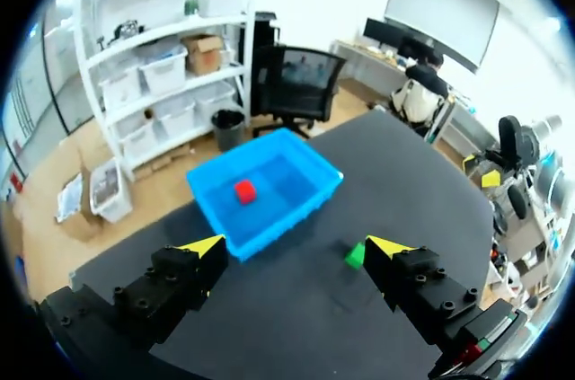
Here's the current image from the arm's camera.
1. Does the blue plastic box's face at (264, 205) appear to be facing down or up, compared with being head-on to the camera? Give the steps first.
Normal (right, down, forward): x=0.14, y=-0.55, z=-0.82
Result: Up
